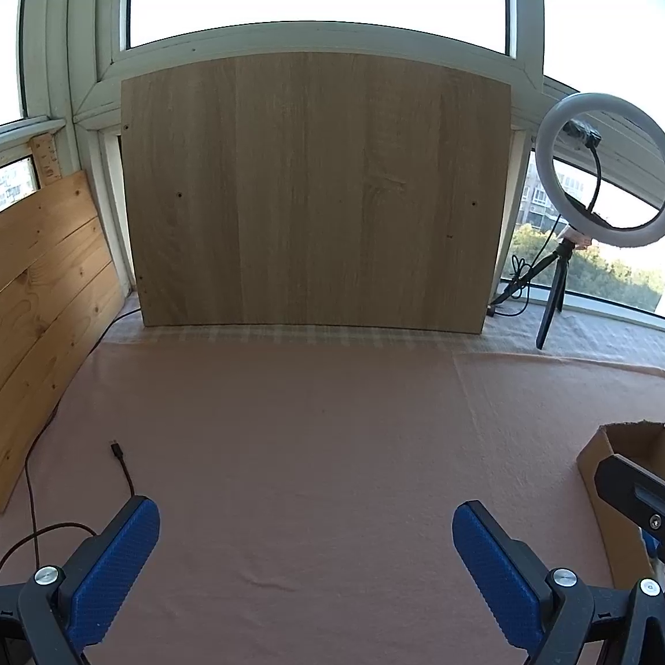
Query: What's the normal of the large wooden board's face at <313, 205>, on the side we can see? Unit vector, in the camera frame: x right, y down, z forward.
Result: (0.03, 0.42, -0.91)
